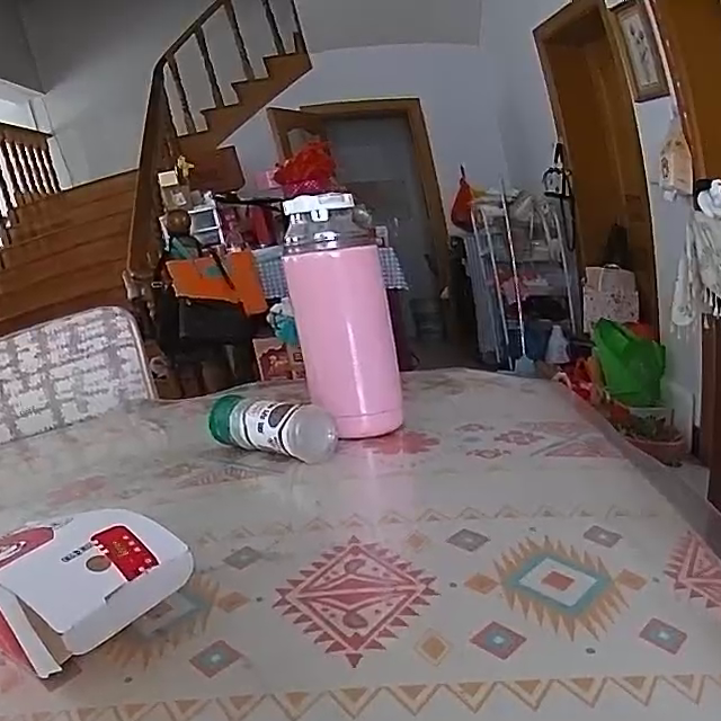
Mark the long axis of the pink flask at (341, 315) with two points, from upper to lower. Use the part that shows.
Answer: (314, 195) and (363, 438)
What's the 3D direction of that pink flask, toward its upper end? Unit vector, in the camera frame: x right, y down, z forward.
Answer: (-0.14, -0.98, -0.14)
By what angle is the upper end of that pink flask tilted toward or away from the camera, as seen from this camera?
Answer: 4° toward
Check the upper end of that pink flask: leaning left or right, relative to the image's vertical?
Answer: left
